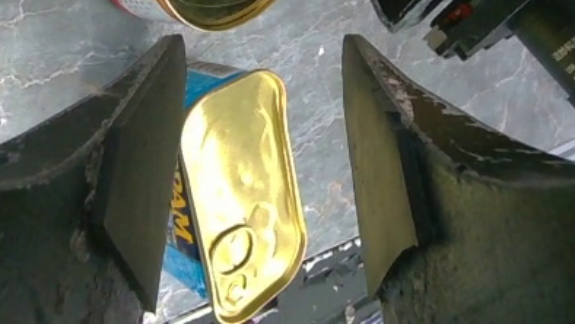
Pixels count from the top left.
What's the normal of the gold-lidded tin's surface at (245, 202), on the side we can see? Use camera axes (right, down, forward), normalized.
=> (0.73, 0.26, -0.64)
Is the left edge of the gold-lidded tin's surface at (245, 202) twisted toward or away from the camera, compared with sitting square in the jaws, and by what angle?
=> 45 degrees toward
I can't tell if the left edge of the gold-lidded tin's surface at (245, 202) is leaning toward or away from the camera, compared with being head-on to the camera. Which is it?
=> Toward
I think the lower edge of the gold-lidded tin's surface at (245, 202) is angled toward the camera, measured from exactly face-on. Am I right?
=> No
